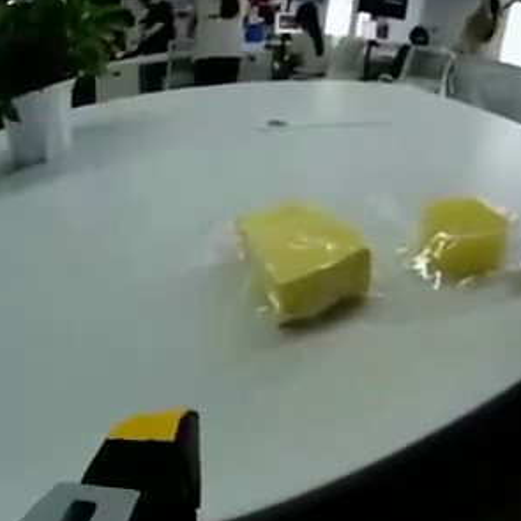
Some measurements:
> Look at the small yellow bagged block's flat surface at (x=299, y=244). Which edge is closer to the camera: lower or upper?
The lower edge
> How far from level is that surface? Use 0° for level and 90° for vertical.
4 degrees
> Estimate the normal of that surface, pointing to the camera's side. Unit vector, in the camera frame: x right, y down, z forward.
(-0.06, -0.78, -0.63)
